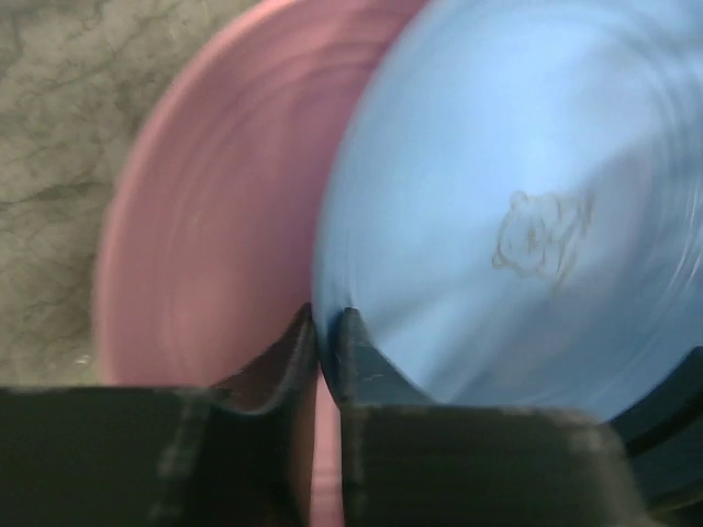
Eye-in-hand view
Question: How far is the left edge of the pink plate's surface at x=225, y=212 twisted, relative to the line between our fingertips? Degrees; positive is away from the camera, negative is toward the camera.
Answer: -27

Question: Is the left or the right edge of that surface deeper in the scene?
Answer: The right edge

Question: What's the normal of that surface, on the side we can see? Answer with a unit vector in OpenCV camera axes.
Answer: [0.45, 0.14, -0.88]

